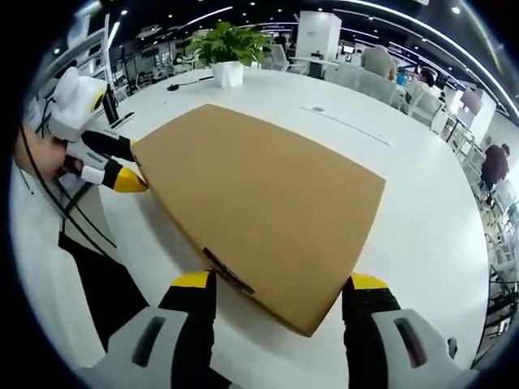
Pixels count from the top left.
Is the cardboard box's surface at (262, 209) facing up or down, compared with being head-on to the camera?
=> up
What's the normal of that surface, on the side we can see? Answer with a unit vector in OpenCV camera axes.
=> x=-0.04, y=-0.63, z=-0.77
